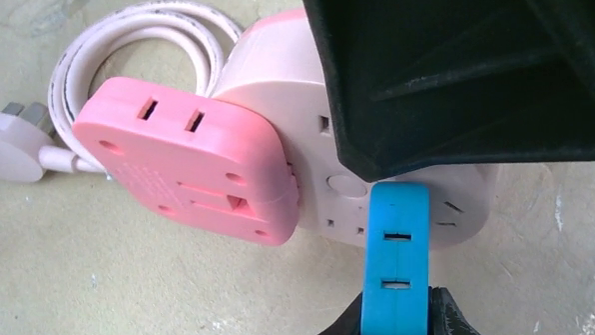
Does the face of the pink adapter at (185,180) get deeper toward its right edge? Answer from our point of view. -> no
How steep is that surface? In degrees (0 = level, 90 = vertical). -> 66 degrees
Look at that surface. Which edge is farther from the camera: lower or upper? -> lower
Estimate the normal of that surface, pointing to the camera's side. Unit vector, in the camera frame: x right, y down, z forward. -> x=-0.36, y=0.74, z=-0.57
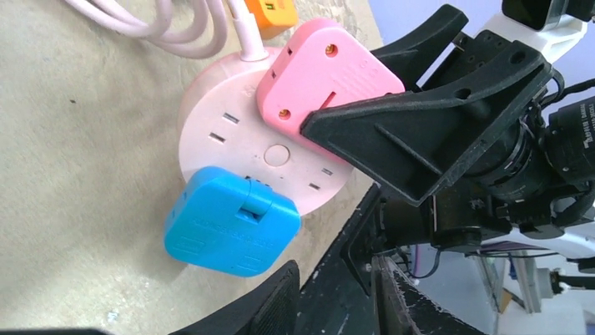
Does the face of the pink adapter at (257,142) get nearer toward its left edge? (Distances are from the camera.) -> yes
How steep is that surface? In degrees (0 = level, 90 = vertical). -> 54 degrees
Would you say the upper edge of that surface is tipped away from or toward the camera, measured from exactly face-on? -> toward
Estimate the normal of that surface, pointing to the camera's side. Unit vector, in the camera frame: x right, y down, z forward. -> x=0.25, y=0.54, z=-0.81
